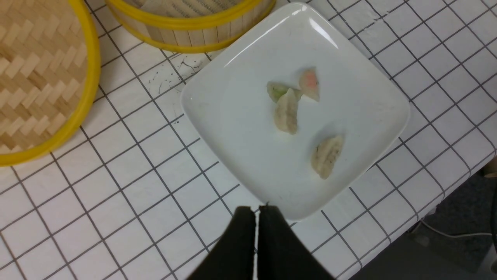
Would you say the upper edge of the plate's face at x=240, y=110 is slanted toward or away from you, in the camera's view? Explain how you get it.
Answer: Normal (right, down, forward): x=0.04, y=-0.23, z=-0.97
Result: Away
